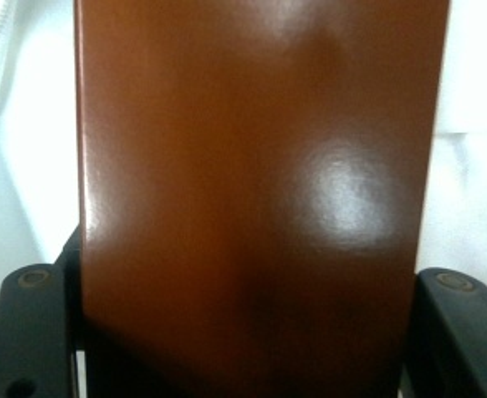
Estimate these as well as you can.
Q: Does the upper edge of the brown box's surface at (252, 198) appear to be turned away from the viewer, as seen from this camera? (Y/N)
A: N
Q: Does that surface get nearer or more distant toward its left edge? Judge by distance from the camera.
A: Nearer
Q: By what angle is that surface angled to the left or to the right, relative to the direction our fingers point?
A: To the left by 3 degrees
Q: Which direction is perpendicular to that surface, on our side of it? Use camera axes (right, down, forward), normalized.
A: x=0.12, y=0.15, z=-0.98
